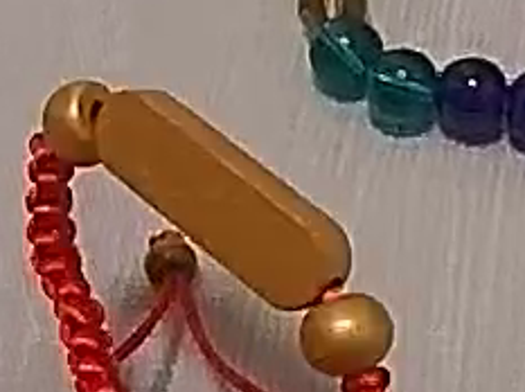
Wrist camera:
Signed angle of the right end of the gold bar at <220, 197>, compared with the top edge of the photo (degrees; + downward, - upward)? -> 39
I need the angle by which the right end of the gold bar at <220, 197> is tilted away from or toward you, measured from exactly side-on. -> 28 degrees toward me.
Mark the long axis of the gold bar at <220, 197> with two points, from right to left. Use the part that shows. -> <336, 292> and <103, 103>
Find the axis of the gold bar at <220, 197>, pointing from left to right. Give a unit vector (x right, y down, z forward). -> (0.70, 0.56, -0.44)
